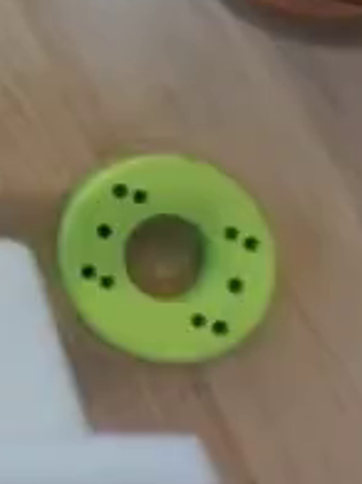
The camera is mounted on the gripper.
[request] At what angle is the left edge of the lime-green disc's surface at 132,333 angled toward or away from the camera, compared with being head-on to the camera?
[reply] 14° toward
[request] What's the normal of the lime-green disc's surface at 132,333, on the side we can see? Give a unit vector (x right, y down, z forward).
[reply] x=0.28, y=0.05, z=-0.96
